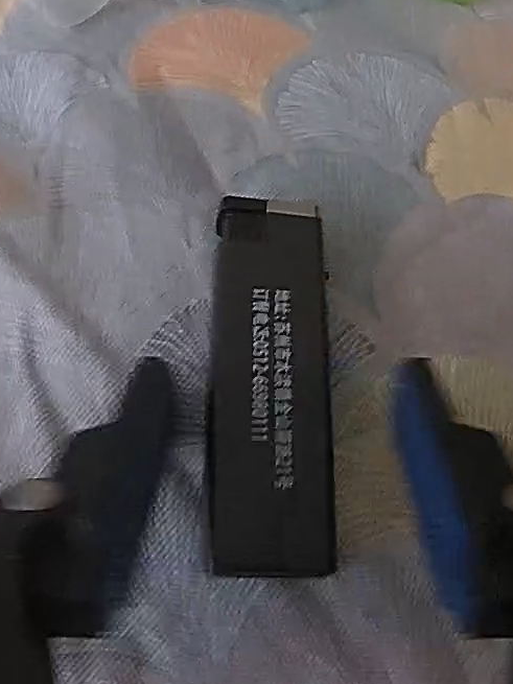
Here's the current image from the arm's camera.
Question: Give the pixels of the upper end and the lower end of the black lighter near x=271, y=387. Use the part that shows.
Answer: x=267, y=196 and x=275, y=576

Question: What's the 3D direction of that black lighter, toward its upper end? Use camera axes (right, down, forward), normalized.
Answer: x=-0.01, y=-0.93, z=0.37

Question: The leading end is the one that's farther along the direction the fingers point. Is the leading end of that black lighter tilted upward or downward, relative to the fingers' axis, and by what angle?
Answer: upward by 41 degrees

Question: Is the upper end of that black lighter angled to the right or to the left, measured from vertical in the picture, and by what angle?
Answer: to the left by 1 degree

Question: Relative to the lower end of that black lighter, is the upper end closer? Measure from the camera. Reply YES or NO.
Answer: NO

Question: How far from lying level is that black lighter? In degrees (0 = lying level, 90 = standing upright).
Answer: 3 degrees

